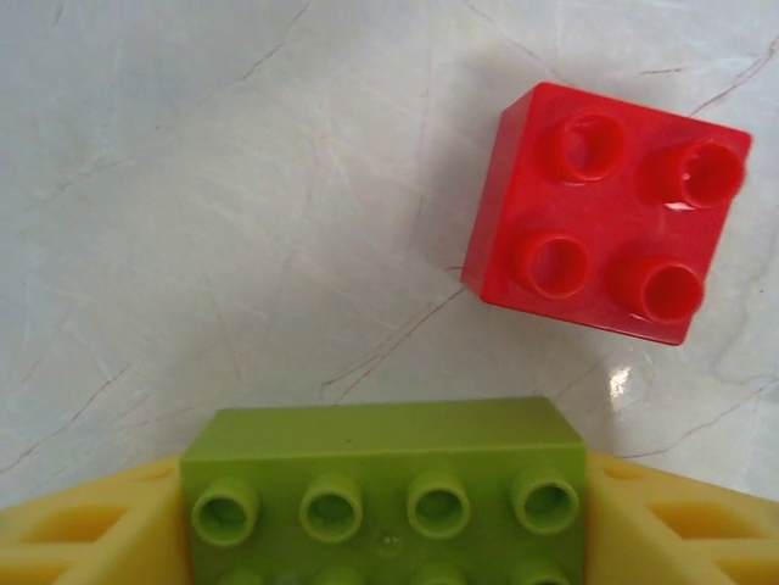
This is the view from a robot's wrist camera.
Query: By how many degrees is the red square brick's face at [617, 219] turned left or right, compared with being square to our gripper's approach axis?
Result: 0°
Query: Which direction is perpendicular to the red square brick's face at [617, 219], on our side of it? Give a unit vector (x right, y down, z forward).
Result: [0.01, 0.17, -0.99]
